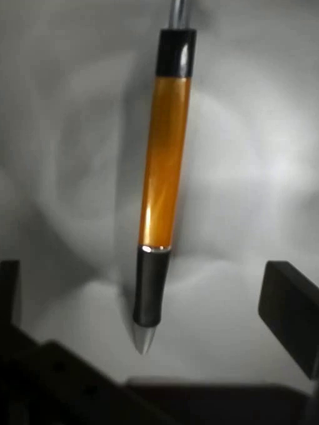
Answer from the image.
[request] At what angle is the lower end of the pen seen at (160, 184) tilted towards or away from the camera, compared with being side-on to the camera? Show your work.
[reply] Ends: lower (141, 353); upper (181, 0)
Axis, upper to lower (right, down, forward): (-0.10, 0.92, 0.39)
Result: 22° away
